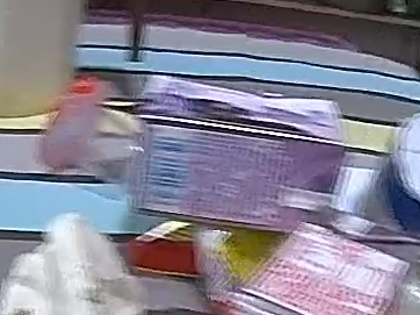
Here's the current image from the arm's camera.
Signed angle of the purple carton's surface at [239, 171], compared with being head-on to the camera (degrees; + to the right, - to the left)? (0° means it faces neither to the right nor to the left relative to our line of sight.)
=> 2
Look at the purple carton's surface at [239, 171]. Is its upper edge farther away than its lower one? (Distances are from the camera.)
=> No.
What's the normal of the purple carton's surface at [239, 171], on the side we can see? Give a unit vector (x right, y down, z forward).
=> (-0.01, 0.33, -0.94)
